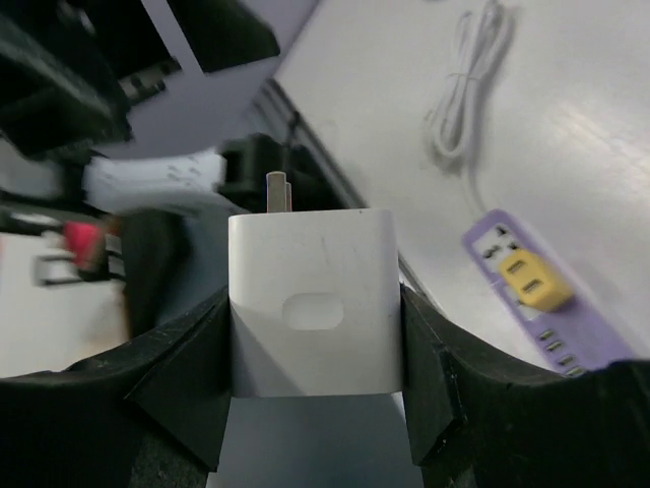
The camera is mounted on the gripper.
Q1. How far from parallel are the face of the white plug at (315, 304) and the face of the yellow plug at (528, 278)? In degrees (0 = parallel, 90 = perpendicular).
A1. 42°

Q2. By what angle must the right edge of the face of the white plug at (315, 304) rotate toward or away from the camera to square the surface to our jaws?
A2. Turn it away from the camera by 3°

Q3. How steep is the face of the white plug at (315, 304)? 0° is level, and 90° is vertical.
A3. 41°

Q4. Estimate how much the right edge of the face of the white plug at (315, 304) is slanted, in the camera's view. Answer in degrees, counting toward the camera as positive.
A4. 6

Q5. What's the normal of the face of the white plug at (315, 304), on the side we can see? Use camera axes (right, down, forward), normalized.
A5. [-0.08, -0.15, -0.98]

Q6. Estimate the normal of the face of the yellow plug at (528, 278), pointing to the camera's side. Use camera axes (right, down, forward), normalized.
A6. [-0.72, -0.23, -0.65]

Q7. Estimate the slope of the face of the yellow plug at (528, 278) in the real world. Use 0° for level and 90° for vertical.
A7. 3°

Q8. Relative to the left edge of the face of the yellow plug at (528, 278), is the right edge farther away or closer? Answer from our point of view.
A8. Closer

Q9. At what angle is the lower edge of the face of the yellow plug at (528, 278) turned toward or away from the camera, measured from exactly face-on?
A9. Toward the camera by 10°

